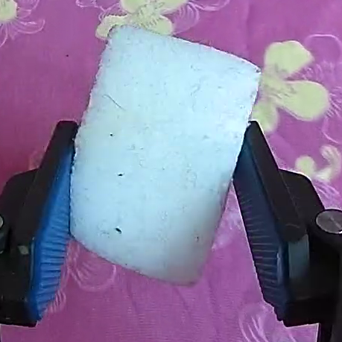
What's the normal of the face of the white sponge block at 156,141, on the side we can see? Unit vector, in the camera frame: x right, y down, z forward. [-0.10, -0.07, -0.99]
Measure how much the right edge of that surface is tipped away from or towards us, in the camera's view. 8° towards us
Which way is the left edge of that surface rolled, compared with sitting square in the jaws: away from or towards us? away from us
